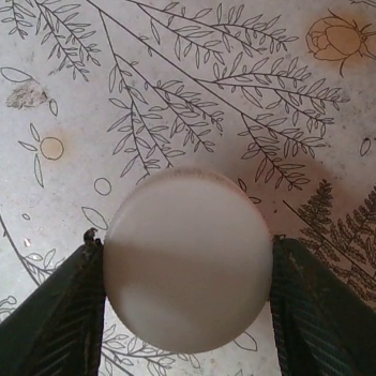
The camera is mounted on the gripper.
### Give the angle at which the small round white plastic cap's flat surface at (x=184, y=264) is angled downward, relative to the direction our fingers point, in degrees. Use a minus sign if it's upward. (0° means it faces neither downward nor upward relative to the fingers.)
-28

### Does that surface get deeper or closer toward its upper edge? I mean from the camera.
Closer.

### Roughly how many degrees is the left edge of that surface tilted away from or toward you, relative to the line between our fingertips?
Toward me by 2°.

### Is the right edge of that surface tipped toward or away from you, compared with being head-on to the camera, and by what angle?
Away from me by 2°.

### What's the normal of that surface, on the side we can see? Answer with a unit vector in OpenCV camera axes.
(0.04, 0.14, -0.99)

